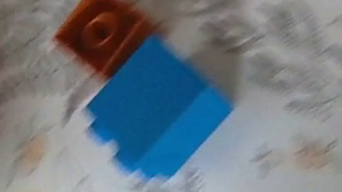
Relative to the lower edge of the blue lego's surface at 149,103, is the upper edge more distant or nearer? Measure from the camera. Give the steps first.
Normal (right, down, forward): (-0.37, -0.27, -0.89)
Result: More distant.
